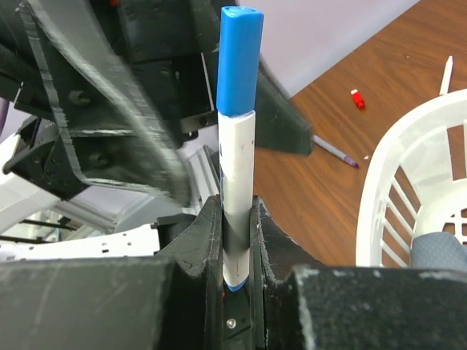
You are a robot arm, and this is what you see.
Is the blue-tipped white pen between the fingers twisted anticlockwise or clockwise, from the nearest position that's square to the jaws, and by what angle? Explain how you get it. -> Ends: upper [238, 6]; lower [235, 290]
Axis, lower to upper (right, down, forward): x=0.00, y=-0.83, z=-0.56
Fingers: x=0.02, y=-0.79, z=0.62
Result: clockwise by 1 degree
